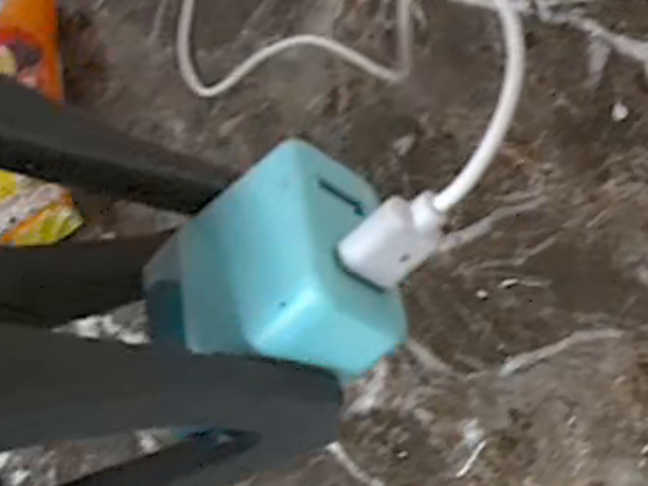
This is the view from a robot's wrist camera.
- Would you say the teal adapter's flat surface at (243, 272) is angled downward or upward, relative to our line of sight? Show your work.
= Normal (right, down, forward): (-0.69, -0.38, -0.61)
Result: up
